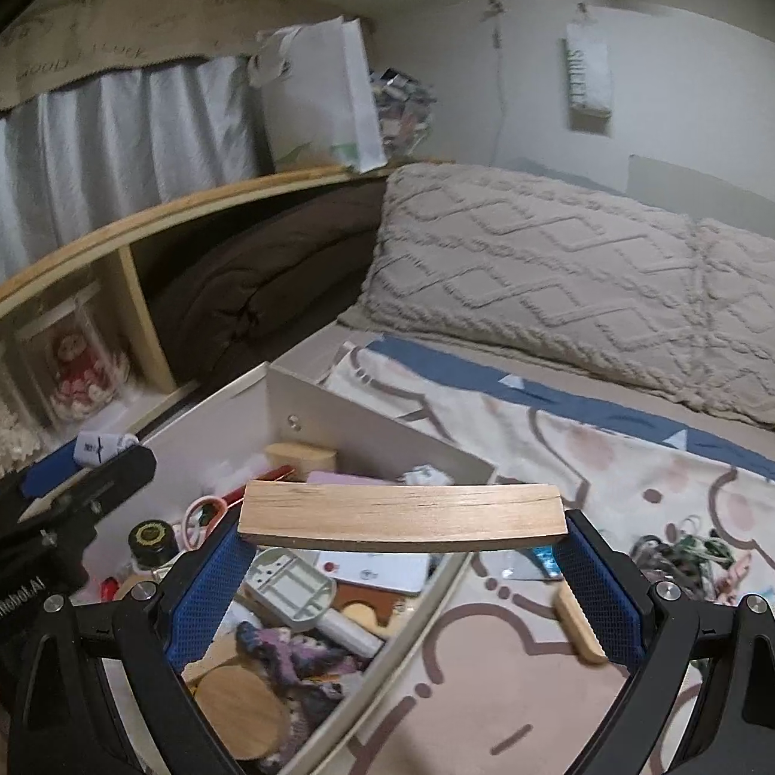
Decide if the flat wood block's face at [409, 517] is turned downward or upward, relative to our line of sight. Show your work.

Normal (right, down, forward): (-0.01, -0.66, -0.75)
Result: upward

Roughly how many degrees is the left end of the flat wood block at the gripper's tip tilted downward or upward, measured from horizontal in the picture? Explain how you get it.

Ends: left [239, 510]; right [566, 514]
Result: 1 deg upward

